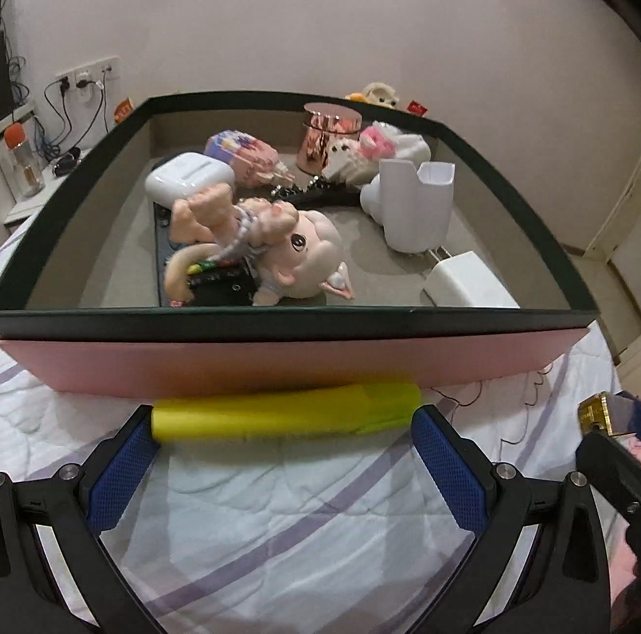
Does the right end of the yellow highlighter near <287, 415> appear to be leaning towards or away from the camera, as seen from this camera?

Away

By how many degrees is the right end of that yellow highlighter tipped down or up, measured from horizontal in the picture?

4 degrees up

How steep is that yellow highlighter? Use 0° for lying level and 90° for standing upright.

1 degree

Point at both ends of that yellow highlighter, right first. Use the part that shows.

<421, 398> and <151, 418>

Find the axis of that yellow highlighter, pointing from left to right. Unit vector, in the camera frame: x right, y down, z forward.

[0.97, -0.03, 0.25]

